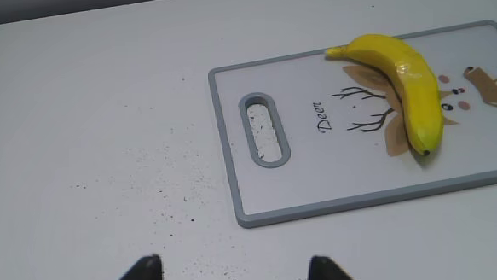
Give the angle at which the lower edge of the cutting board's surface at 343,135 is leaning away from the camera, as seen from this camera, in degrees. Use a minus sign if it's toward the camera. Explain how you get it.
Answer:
Normal (right, down, forward): (-0.07, -0.65, -0.76)
Result: -41
